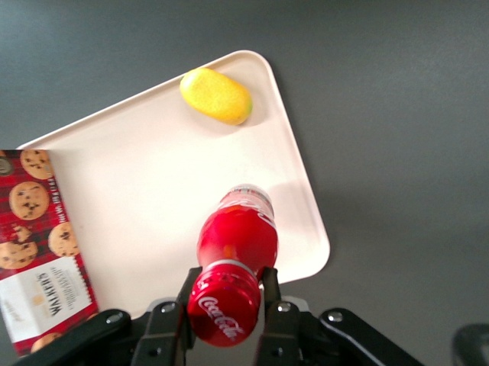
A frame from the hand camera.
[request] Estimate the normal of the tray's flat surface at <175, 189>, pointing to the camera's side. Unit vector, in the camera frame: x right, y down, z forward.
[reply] x=-0.19, y=0.07, z=-0.98
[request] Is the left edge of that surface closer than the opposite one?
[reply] nope
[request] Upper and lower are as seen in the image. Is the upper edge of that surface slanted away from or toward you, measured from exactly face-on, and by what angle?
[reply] 5° toward
